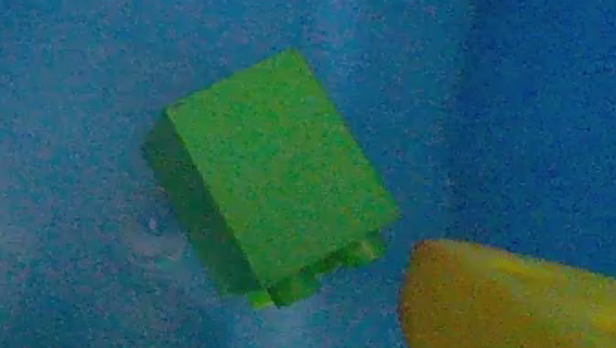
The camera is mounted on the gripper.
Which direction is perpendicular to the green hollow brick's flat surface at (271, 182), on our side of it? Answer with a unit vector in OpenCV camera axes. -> x=0.30, y=-0.22, z=-0.93
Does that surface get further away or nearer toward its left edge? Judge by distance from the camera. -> Nearer.
